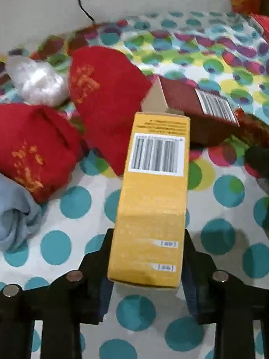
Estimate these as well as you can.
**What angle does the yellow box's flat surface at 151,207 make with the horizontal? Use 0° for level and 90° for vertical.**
1 degree.

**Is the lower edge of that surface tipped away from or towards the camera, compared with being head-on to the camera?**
Towards.

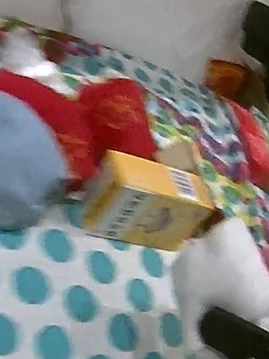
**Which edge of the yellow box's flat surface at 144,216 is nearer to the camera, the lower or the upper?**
Upper.

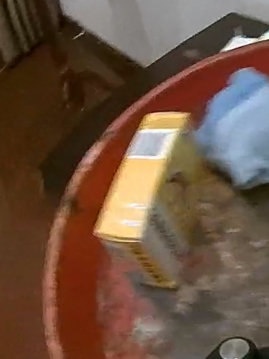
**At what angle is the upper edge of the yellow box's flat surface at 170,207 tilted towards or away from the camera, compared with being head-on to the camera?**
Towards by 4 degrees.

